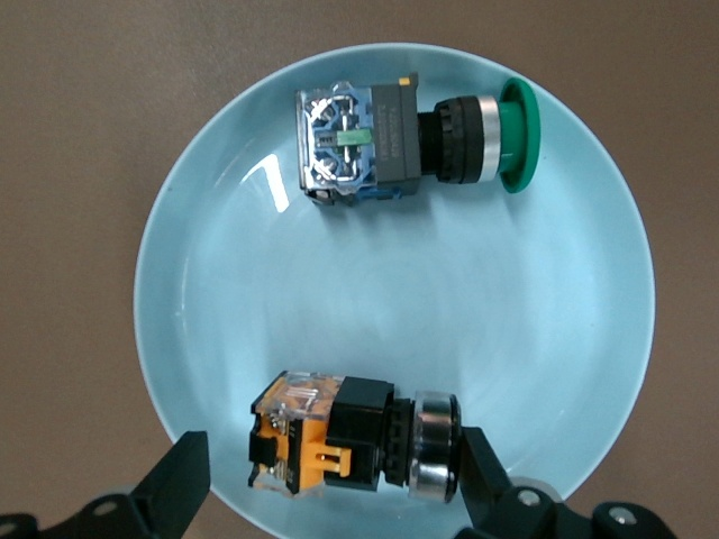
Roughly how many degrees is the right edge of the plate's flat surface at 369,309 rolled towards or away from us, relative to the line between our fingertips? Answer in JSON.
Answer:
{"direction": "away", "degrees": 1}
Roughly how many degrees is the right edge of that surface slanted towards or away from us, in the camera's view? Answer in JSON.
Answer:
{"direction": "away", "degrees": 2}
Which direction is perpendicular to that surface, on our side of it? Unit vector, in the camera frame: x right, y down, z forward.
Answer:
x=0.01, y=0.01, z=-1.00
